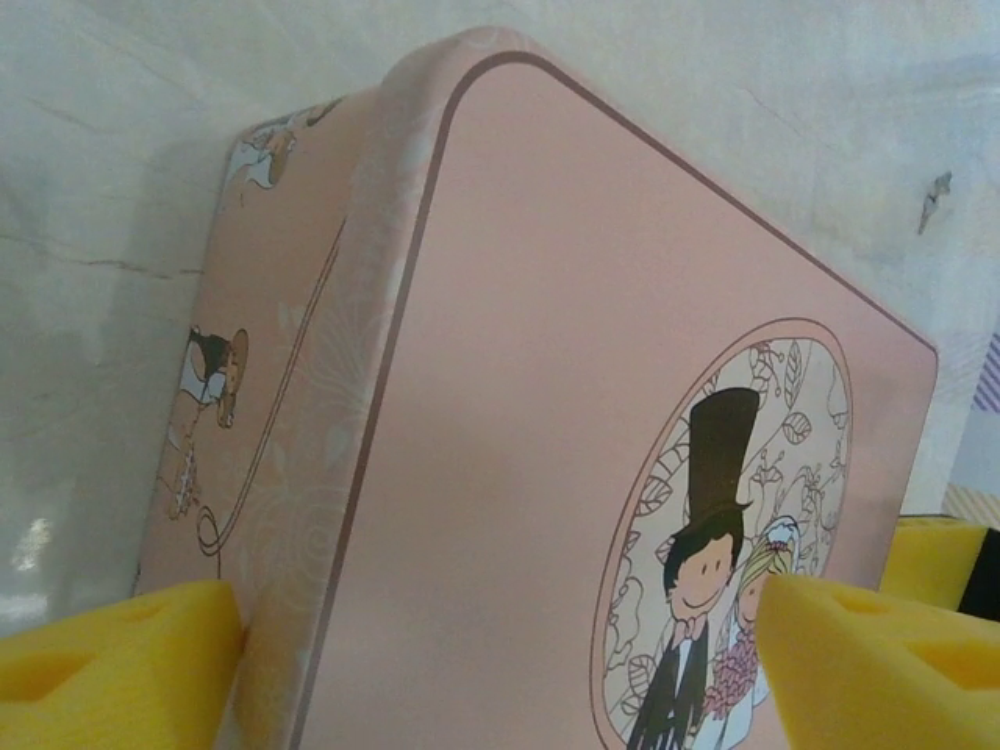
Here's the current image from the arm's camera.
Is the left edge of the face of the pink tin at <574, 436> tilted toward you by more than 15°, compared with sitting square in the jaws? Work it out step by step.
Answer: Normal (right, down, forward): [0.61, 0.16, -0.77]
Line between the fingertips: [1.00, -0.01, 0.01]
Result: Yes.
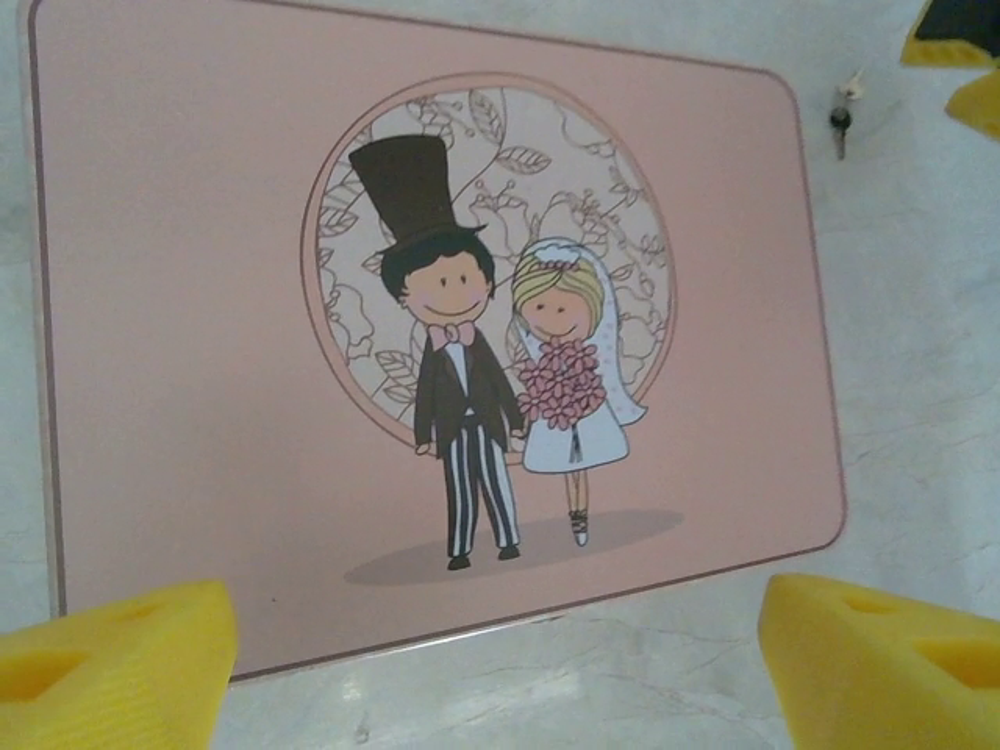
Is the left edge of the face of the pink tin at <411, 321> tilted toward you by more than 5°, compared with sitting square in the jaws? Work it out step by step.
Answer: Normal (right, down, forward): [0.36, -0.08, -0.93]
Line between the fingertips: [1.00, -0.01, 0.01]
Result: Yes.
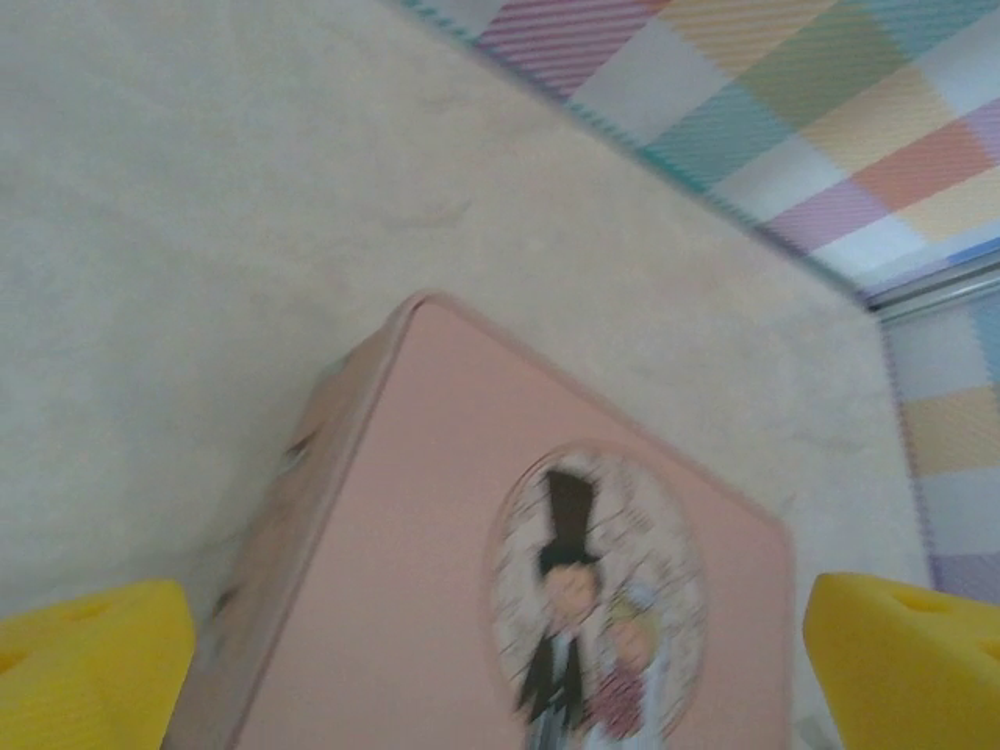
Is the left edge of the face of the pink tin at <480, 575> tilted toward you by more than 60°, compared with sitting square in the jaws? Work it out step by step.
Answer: Normal (right, down, forward): [0.59, -0.28, -0.76]
Line between the fingertips: [1.00, -0.01, 0.01]
Result: No.
